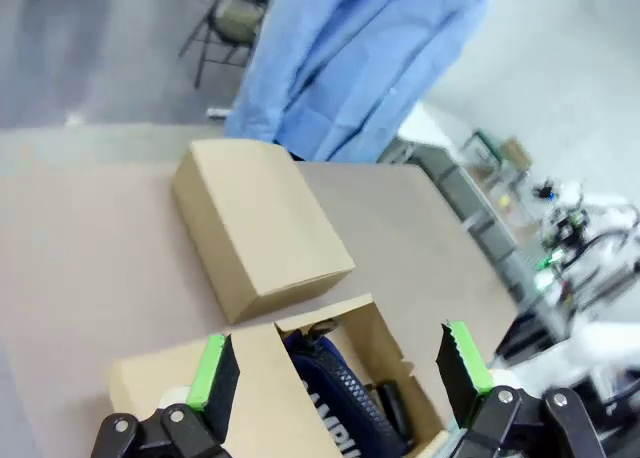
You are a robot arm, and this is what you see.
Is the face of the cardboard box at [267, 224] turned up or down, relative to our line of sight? Up
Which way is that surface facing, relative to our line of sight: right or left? Right
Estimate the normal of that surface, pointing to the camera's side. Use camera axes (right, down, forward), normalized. [0.55, -0.56, -0.63]
